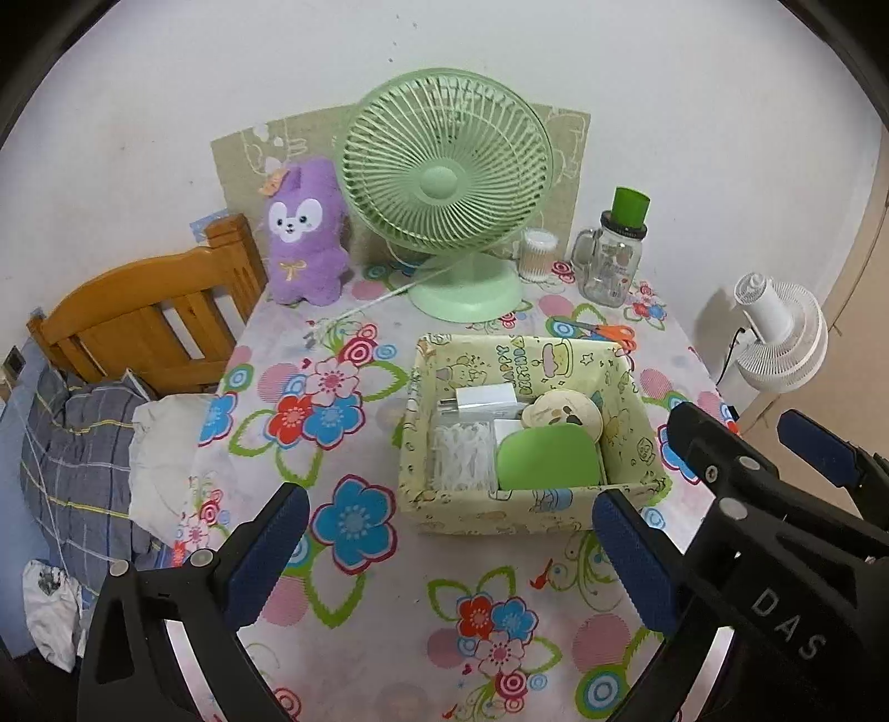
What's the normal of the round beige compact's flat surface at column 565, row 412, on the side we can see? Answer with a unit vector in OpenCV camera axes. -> [-0.03, -0.66, -0.75]
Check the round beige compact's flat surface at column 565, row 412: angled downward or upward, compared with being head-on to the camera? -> Up
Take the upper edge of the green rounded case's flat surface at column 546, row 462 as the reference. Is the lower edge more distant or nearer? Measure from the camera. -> Nearer
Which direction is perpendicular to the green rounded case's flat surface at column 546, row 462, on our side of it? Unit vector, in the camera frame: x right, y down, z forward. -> [-0.14, -0.60, -0.79]
